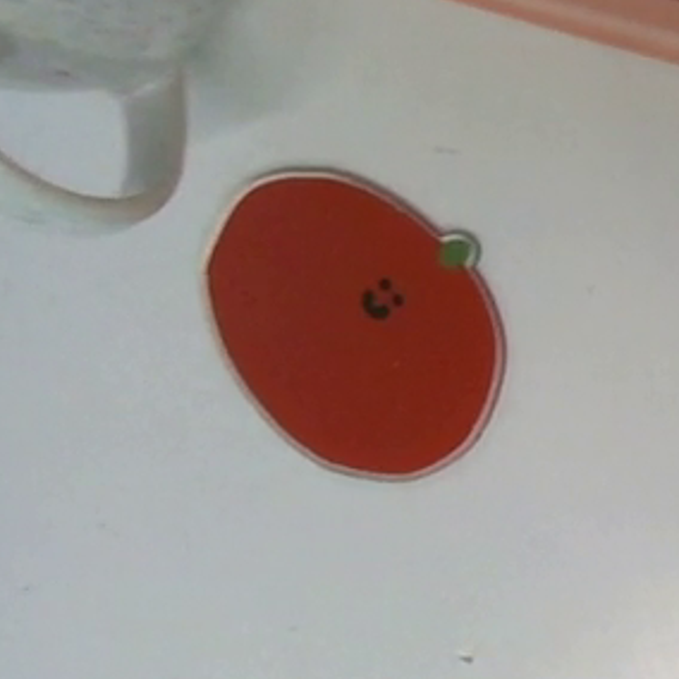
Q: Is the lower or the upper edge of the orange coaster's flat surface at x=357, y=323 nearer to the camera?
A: Upper.
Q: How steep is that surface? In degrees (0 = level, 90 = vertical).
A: 1°.
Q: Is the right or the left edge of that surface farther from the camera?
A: Left.
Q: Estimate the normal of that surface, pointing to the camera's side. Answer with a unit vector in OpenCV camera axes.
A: (-0.59, 0.15, -0.79)
